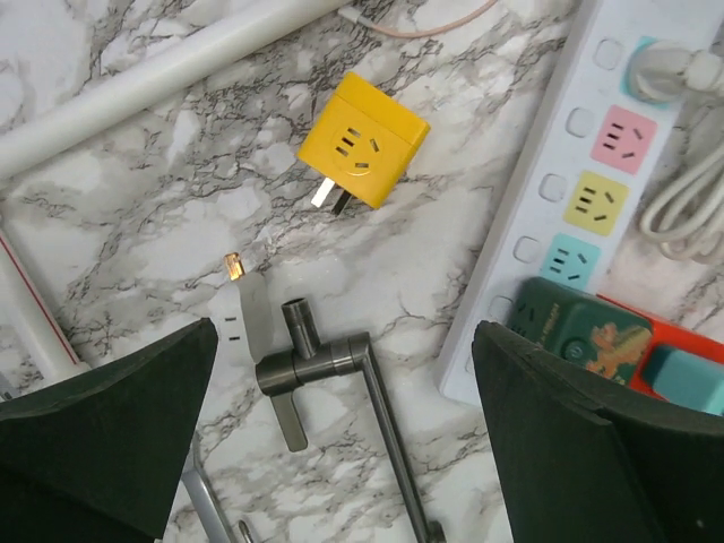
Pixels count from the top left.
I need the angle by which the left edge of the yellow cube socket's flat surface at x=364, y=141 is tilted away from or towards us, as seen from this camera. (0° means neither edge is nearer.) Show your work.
Normal (right, down, forward): (-0.06, 0.16, -0.99)
Result: away from us by 3 degrees
